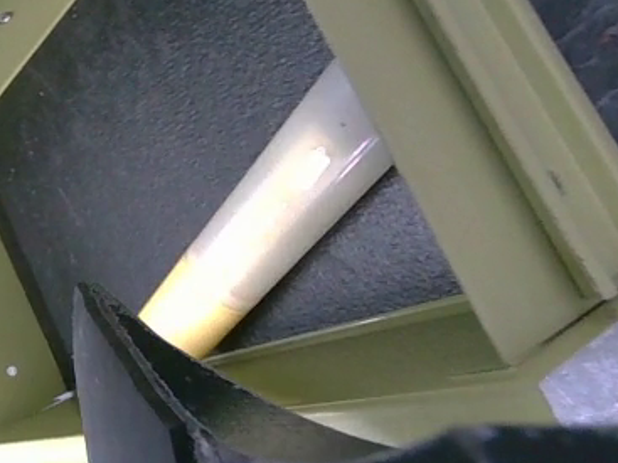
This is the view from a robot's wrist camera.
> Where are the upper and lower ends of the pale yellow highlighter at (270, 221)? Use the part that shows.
(382, 90) and (167, 340)
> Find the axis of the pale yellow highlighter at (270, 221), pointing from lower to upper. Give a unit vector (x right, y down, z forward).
(0.52, -0.60, -0.61)
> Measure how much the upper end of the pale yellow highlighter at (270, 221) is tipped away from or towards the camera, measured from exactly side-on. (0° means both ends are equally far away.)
40° towards the camera.
